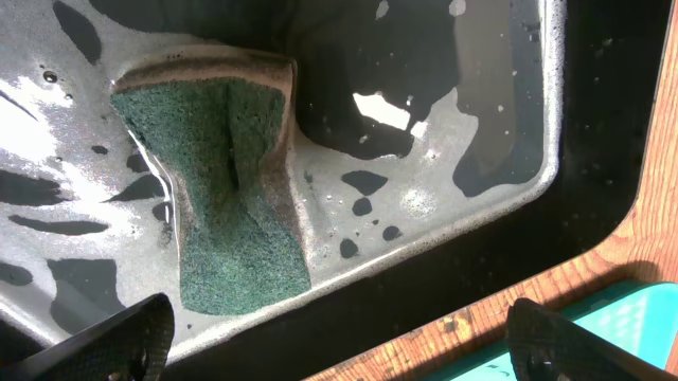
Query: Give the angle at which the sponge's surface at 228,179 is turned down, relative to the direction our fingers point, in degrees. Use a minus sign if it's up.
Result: 5
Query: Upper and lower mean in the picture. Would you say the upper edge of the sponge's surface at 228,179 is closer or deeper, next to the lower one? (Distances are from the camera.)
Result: closer
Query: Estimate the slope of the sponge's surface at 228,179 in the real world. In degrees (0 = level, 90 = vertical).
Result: 5 degrees
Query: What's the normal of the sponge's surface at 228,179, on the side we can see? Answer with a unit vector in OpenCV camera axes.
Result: (0.33, 0.49, -0.81)
